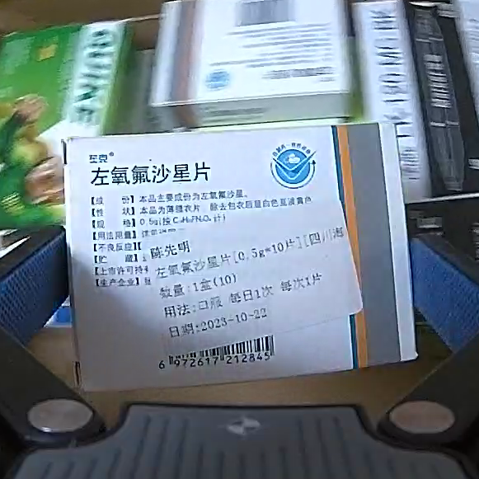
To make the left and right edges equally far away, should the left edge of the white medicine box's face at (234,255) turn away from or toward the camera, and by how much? turn it 8° away from the camera
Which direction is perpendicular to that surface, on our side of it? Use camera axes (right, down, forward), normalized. x=0.14, y=-0.02, z=-0.99
